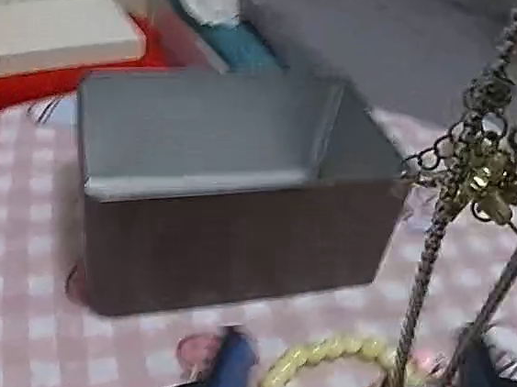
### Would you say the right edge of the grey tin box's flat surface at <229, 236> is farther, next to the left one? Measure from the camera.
Yes

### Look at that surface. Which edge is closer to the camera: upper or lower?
Upper

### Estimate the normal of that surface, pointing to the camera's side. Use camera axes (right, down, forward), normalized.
x=0.29, y=0.64, z=-0.71

